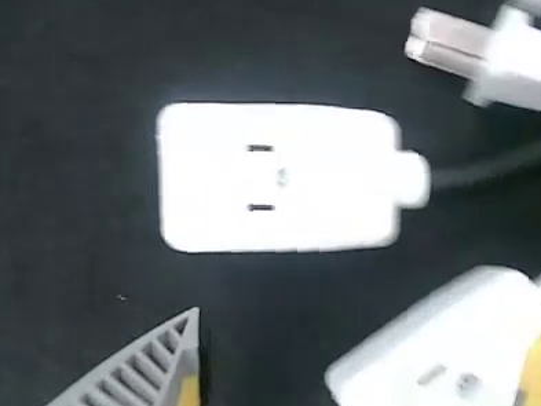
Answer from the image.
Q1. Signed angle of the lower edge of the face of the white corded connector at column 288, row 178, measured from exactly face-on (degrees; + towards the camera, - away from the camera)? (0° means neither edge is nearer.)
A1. -1

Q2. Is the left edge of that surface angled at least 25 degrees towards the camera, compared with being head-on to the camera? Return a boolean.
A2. False

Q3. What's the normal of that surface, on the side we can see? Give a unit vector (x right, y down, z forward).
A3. (0.21, 0.06, -0.98)

